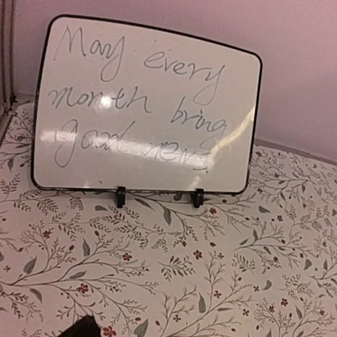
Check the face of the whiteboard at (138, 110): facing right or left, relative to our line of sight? right
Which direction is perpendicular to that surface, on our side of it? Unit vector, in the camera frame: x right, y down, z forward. x=0.29, y=0.14, z=-0.95
